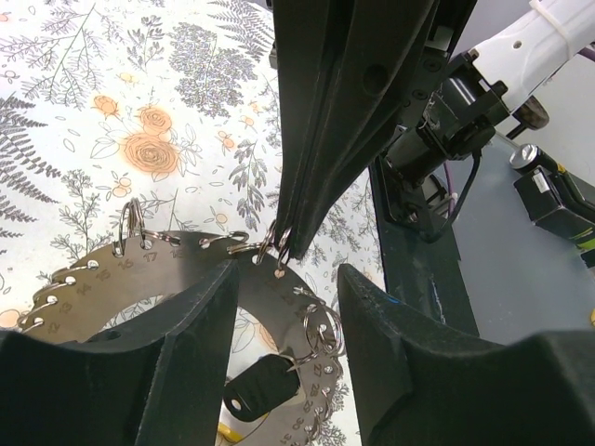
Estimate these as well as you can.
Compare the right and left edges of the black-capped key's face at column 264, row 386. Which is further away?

Left.

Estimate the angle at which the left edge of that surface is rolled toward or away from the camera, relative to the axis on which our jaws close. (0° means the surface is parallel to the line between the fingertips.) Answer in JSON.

{"direction": "away", "degrees": 9}

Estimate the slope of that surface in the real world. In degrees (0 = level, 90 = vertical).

47 degrees.

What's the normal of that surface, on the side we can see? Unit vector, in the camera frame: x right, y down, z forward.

[-0.14, -0.15, -0.98]

